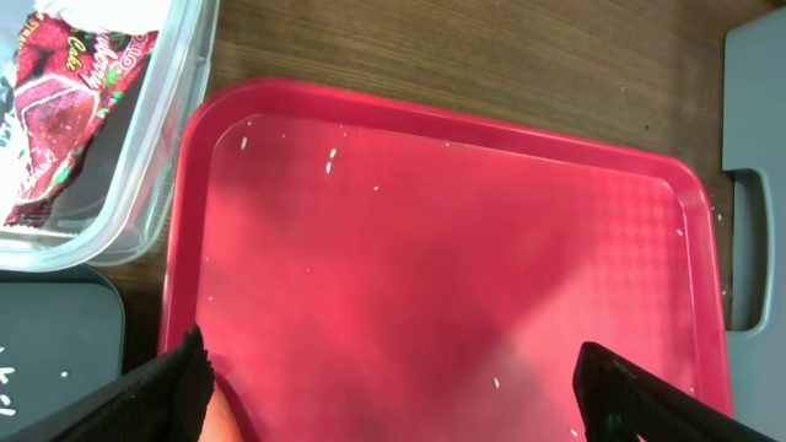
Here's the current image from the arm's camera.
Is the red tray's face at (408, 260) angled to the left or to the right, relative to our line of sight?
right
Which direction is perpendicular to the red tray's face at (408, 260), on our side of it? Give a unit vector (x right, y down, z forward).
x=0.36, y=-0.14, z=-0.92
